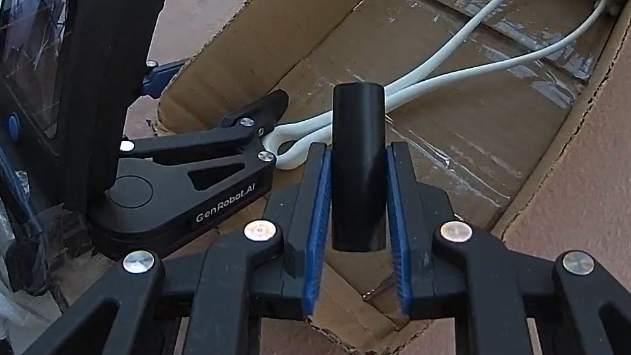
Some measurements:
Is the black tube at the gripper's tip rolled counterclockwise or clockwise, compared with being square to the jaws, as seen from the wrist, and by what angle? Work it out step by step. Ends: upper column 363, row 83; lower column 356, row 252
Axis, lower to upper (right, down, forward): (0.05, -1.00, -0.05)
Fingers: (0.09, -0.54, 0.84)
Result: 3° clockwise
